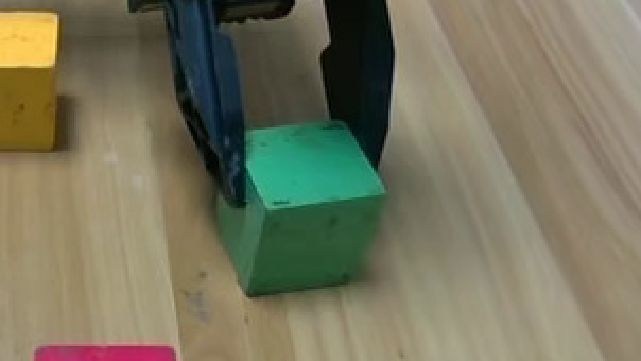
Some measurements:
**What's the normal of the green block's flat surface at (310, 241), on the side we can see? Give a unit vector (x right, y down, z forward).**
[0.40, 0.57, -0.72]

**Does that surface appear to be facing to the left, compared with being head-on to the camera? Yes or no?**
no

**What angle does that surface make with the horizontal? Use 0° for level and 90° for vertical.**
84 degrees

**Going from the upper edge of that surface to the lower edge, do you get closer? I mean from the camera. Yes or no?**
no

